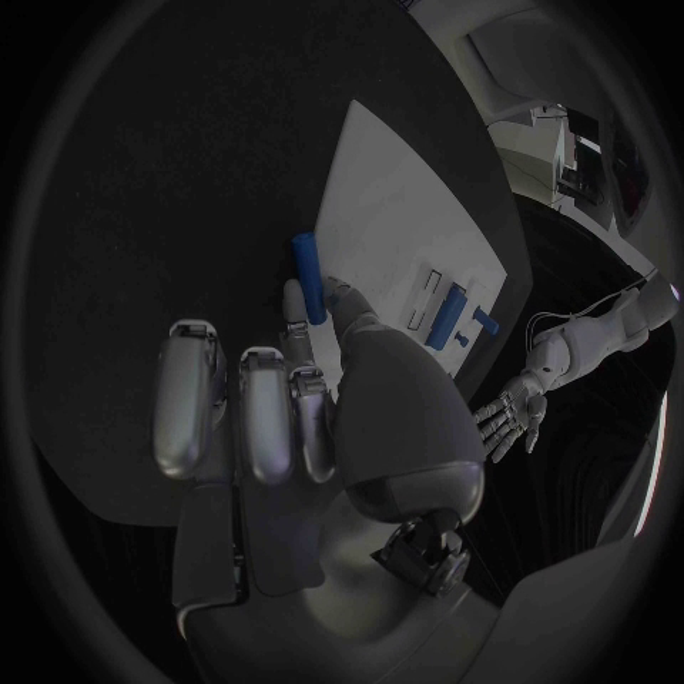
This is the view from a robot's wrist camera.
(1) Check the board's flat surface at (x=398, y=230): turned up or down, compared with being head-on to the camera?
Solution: Down.
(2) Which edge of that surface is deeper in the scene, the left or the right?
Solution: The right edge.
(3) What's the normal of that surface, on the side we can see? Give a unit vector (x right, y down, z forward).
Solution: x=0.44, y=0.55, z=-0.71
